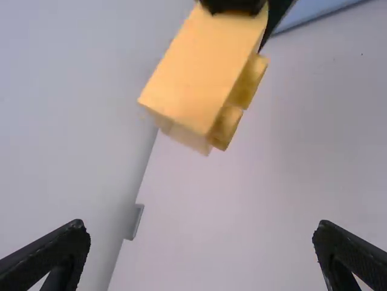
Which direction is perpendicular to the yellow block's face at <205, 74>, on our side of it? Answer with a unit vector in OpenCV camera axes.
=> x=-0.04, y=-0.18, z=-0.98
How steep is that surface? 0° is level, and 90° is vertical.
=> 41°
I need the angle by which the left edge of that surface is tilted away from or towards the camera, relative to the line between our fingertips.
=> away by 1°
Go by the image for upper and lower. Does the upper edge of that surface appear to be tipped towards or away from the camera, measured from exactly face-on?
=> away
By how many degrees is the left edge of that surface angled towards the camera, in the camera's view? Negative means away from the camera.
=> 0
